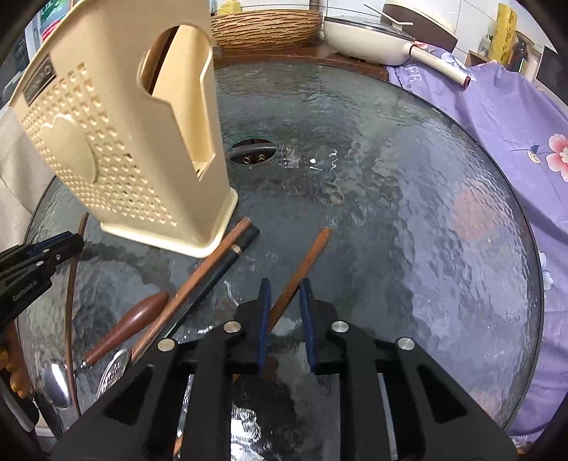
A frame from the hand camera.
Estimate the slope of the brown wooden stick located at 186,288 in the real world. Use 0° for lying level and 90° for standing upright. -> 0°
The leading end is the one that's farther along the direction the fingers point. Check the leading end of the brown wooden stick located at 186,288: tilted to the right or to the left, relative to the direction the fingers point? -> right
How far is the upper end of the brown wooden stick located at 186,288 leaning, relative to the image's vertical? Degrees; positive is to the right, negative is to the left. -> 40
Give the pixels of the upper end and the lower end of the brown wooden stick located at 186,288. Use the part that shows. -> 248,218 and 130,360
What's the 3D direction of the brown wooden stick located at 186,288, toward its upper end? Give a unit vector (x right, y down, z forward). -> (0.56, -0.70, 0.44)
